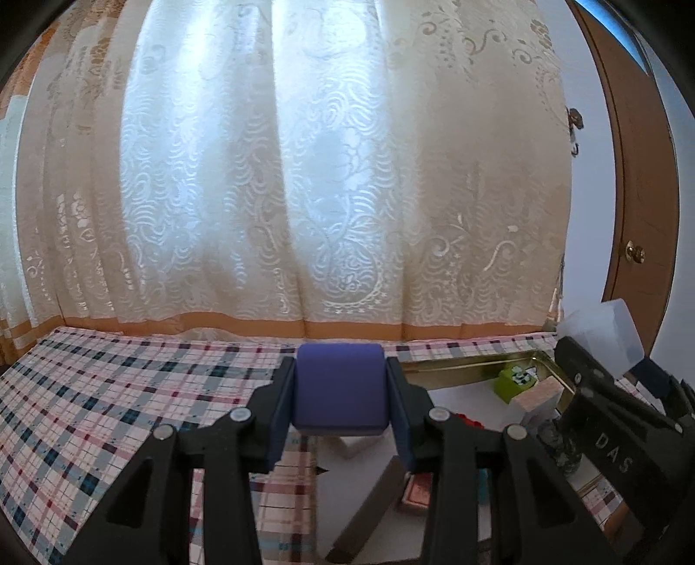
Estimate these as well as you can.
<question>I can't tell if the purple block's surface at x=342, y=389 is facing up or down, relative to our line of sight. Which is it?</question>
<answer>Up</answer>
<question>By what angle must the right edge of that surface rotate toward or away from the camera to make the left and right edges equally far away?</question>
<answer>Turn it away from the camera by 2 degrees</answer>
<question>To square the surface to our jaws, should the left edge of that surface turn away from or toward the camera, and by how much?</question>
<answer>Turn it toward the camera by 3 degrees</answer>
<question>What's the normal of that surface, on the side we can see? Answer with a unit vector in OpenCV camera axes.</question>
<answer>[-0.02, -0.61, -0.79]</answer>
